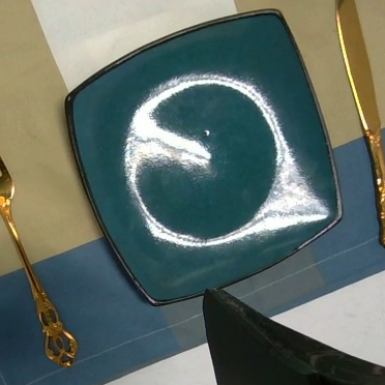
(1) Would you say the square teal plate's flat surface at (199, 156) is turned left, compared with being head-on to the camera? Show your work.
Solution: Normal (right, down, forward): (0.31, 0.05, -0.95)
Result: no
